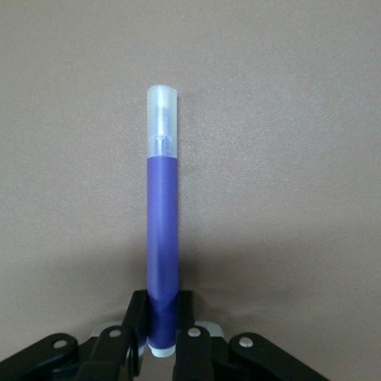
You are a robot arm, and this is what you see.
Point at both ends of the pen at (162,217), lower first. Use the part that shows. (163,356) and (162,85)
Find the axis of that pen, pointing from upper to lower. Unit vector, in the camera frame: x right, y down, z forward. (0.01, 1.00, -0.05)
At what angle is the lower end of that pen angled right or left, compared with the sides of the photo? 0°
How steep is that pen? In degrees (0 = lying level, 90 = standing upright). 2°
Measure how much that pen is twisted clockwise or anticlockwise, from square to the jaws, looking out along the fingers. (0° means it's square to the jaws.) 1° clockwise
